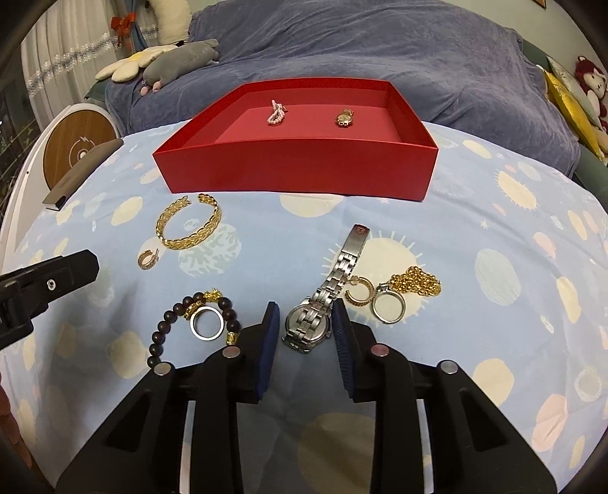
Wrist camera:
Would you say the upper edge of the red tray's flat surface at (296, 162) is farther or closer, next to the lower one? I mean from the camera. Closer
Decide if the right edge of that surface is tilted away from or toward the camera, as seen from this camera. Toward
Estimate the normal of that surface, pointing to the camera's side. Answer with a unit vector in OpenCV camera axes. x=-0.15, y=0.79, z=-0.59
